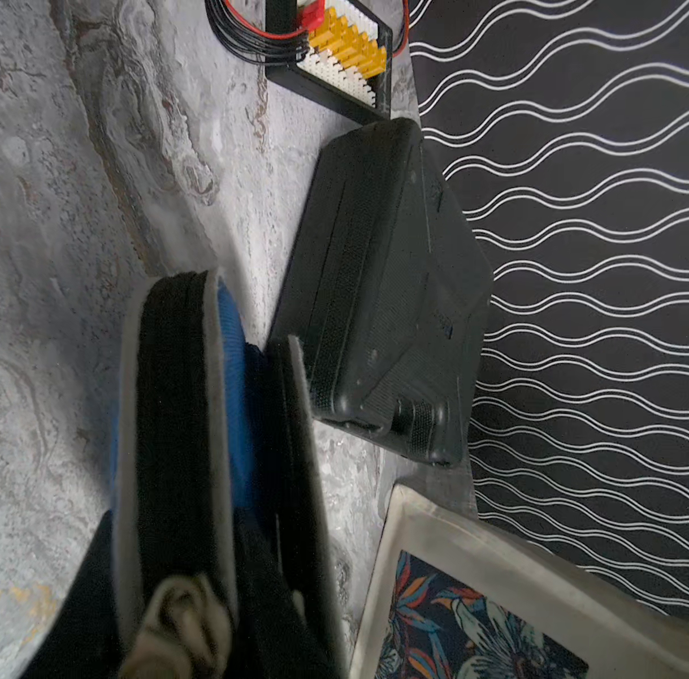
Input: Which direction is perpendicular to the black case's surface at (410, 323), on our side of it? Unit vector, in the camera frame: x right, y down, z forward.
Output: x=0.86, y=0.07, z=-0.51
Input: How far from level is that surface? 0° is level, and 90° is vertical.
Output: 1 degree
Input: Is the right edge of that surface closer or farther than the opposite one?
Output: farther
